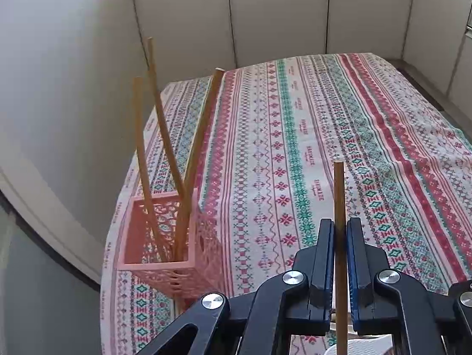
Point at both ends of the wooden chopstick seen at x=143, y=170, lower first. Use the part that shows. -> x=165, y=262 and x=137, y=77
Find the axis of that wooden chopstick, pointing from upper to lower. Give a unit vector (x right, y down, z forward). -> [0.09, 0.96, 0.26]
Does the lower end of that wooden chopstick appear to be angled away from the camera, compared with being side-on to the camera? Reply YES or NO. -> YES
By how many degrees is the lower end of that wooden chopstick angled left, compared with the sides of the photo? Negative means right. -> -8
